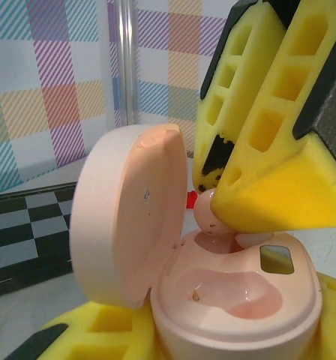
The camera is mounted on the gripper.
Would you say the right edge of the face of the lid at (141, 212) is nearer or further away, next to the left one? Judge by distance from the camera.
Further away
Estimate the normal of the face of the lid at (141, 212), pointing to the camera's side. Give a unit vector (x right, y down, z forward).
(0.96, 0.02, -0.28)
